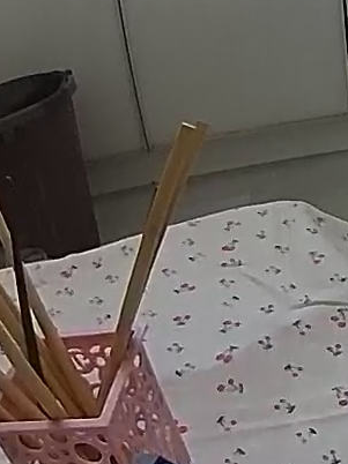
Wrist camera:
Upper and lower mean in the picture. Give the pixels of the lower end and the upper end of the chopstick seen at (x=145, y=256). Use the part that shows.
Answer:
(x=105, y=393) and (x=194, y=120)
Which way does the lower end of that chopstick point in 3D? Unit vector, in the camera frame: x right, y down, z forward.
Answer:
(-0.33, 0.93, 0.19)
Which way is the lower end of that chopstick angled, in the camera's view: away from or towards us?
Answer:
away from us
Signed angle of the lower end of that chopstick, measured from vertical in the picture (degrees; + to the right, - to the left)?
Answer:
-18
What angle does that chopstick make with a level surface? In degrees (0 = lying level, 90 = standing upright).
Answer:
53 degrees
